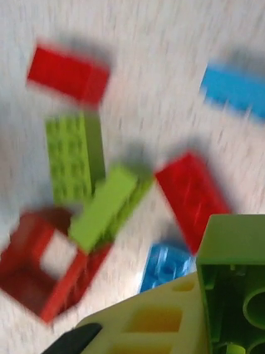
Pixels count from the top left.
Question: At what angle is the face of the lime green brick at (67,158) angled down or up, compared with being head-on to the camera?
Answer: Down by 2 degrees

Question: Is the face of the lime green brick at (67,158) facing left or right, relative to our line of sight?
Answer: Left

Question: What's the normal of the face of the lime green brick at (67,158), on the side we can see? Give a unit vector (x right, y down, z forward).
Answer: x=-0.48, y=0.07, z=-0.87

